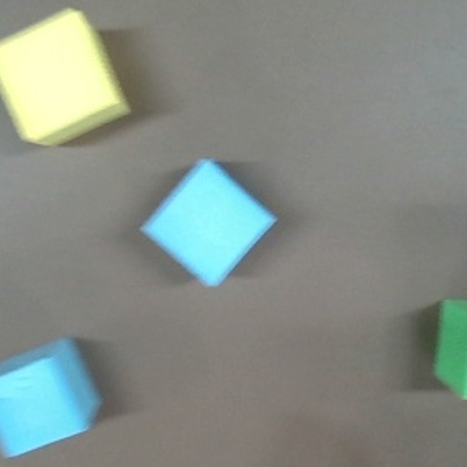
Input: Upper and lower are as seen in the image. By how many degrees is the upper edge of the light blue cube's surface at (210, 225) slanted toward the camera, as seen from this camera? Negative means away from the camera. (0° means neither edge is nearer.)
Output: 4
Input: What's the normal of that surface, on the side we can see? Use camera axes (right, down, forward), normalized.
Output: x=0.01, y=0.08, z=-1.00
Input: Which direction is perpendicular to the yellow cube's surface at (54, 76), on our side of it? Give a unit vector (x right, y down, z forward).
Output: x=0.04, y=0.10, z=-0.99
